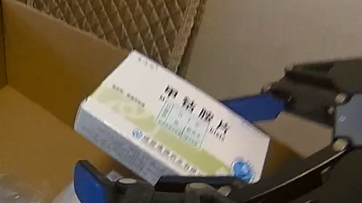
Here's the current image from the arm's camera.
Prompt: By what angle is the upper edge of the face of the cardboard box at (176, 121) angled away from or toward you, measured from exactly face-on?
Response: away by 40°

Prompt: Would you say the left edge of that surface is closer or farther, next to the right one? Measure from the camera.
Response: closer

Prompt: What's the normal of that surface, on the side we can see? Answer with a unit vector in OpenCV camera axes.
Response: x=0.37, y=-0.64, z=-0.67

